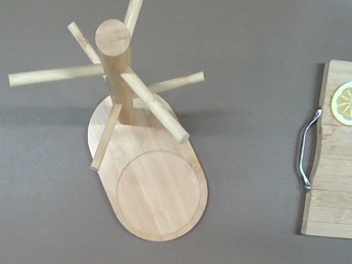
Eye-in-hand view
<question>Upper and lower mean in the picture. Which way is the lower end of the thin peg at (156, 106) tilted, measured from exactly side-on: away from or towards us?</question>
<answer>Towards.</answer>
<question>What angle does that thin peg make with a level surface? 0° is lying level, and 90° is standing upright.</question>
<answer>19°.</answer>
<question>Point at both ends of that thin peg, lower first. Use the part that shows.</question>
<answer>(186, 141) and (124, 71)</answer>
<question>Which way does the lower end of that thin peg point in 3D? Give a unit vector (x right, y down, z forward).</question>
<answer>[0.63, 0.69, -0.37]</answer>
